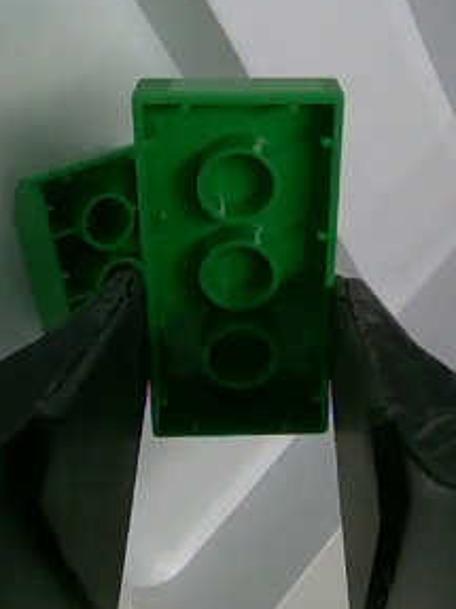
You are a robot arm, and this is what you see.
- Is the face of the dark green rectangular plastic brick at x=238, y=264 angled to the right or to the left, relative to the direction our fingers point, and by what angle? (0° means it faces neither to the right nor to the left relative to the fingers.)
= to the right by 6°
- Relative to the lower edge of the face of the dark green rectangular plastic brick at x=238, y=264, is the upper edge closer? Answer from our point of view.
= yes
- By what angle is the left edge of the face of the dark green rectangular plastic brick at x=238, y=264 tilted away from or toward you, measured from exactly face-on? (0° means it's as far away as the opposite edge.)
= toward me by 3°
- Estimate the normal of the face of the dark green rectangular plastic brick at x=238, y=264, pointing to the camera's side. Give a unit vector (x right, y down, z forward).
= (0.04, 0.46, -0.89)
